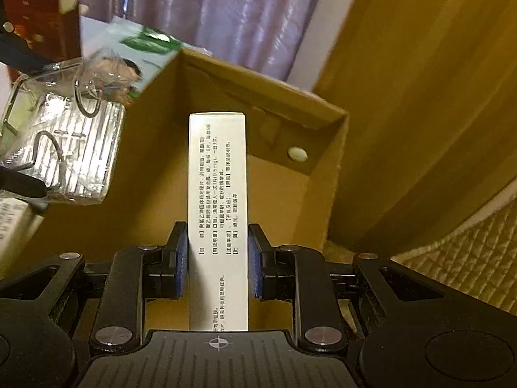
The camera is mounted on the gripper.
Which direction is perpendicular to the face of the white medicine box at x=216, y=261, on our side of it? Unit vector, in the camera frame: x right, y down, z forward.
[0.09, -0.10, -0.99]
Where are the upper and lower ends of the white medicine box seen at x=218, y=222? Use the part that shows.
x=216, y=112 and x=219, y=331
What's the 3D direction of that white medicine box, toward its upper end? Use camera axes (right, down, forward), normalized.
[-0.03, -0.99, 0.13]
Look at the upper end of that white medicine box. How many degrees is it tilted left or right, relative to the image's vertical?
left by 1°
